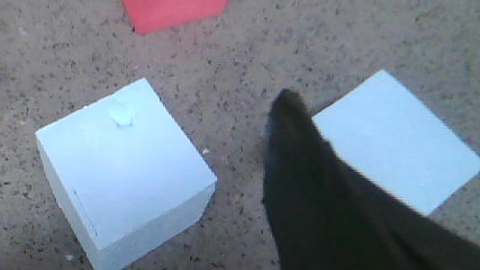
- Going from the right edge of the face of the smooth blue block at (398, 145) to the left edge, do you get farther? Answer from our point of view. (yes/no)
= No.
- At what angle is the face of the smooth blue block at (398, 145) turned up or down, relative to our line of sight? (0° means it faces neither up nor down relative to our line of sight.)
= Up by 32 degrees.
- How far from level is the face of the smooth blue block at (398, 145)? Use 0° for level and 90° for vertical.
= 8 degrees.
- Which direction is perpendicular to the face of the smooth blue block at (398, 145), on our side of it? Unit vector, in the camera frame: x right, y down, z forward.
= (0.08, -0.51, -0.86)
